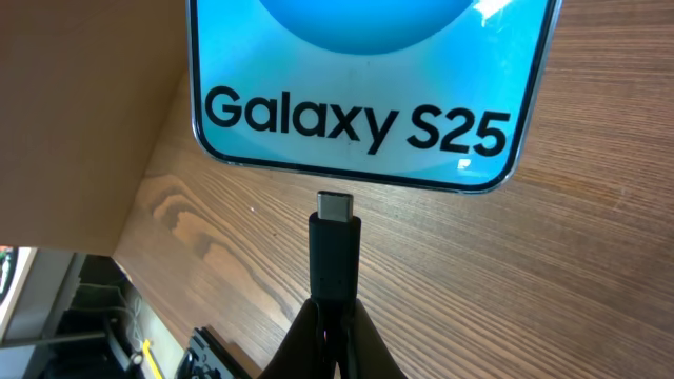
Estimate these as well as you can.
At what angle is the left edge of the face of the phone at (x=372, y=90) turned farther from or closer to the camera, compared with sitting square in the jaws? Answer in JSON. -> {"direction": "farther", "degrees": 10}
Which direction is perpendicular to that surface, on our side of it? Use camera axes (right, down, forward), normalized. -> [-0.17, 0.29, -0.94]
